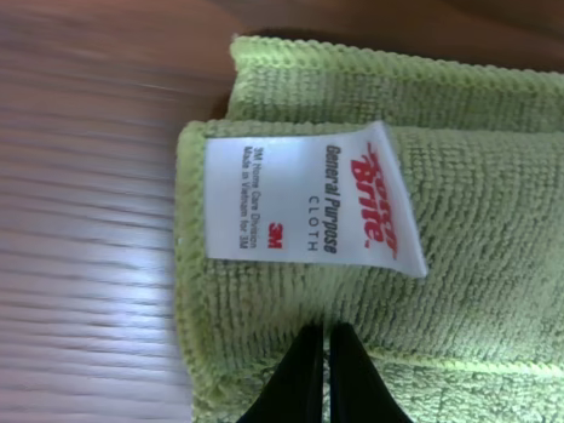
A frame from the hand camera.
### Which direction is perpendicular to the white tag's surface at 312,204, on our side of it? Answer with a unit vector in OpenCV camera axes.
x=-0.02, y=0.09, z=-1.00

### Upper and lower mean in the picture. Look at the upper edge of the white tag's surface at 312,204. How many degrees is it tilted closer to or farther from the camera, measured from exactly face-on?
closer by 4 deg

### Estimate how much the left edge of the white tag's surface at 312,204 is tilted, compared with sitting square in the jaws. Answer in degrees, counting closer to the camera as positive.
5

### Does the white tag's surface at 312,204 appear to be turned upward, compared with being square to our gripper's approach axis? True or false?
true

